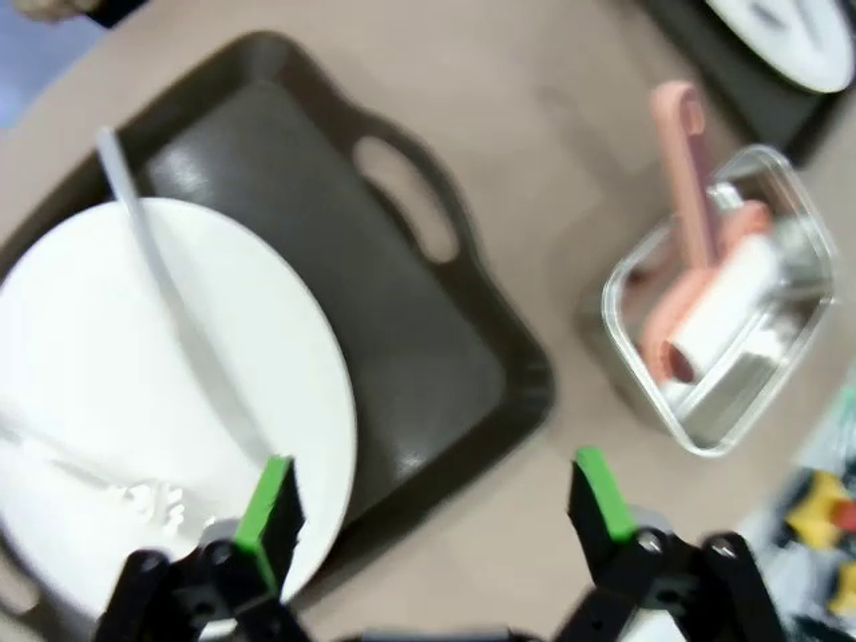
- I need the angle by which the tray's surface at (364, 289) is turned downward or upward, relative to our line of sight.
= 7 deg upward.
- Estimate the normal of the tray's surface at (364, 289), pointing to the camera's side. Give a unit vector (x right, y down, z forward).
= (0.11, -0.05, -0.99)
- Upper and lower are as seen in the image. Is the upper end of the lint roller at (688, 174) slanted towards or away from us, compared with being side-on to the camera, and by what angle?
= 34 deg towards us.
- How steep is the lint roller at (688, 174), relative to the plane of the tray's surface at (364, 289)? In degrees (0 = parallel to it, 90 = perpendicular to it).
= 36 deg.
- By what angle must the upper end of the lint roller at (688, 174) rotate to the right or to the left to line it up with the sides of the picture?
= Turn it 11 deg to the right.
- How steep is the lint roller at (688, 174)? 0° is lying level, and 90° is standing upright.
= 35 deg.
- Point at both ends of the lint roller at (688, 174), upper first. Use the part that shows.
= (667, 82) and (703, 267)
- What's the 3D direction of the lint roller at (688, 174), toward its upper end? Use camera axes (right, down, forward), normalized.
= (-0.46, -0.65, -0.60)
